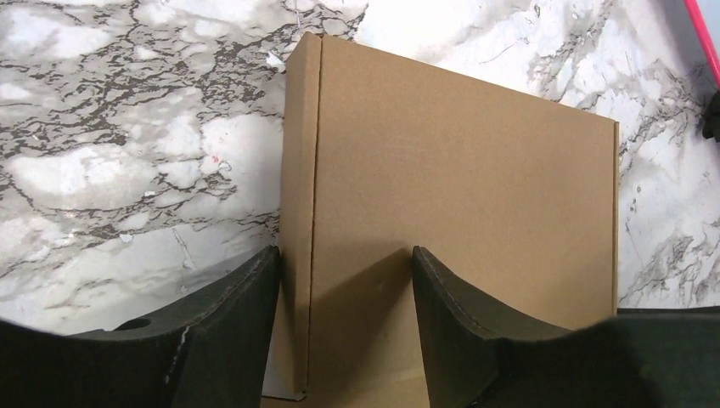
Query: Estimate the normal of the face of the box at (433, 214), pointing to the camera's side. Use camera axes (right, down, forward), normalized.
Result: (0.46, -0.01, -0.89)
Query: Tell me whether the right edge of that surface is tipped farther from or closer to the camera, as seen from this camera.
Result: farther
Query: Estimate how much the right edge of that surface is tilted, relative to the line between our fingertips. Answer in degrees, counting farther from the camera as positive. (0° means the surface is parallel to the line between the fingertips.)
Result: 27
